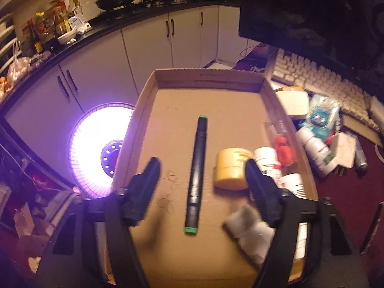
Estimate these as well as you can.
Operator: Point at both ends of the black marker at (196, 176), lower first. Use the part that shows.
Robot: (190, 235) and (202, 115)
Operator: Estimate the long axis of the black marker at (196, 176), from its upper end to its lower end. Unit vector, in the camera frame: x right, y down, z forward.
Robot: (-0.12, 0.83, -0.54)
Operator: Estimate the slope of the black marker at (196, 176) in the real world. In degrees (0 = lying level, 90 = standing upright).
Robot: 2 degrees
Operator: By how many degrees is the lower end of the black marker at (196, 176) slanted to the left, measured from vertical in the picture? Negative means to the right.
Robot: 6
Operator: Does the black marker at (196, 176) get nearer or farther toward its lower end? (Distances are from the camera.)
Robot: nearer
